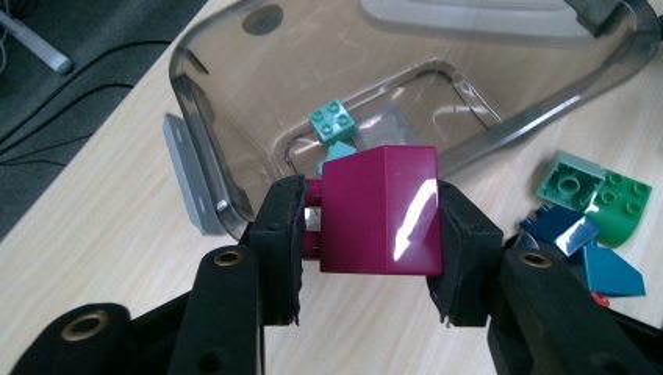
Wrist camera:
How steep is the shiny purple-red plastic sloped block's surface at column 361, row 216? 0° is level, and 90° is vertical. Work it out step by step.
Normal (right, down, forward): [-0.61, -0.21, -0.76]
Up: [-0.17, -0.34, -0.92]
Result: 28°
